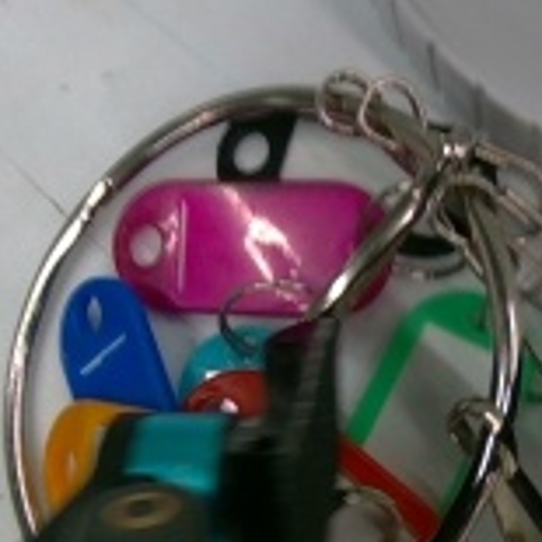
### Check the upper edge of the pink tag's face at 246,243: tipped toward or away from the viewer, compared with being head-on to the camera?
Away from the viewer.

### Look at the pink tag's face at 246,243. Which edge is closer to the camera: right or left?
The right edge.

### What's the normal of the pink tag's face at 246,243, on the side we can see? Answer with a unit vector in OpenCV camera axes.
x=-0.37, y=-0.18, z=-0.91

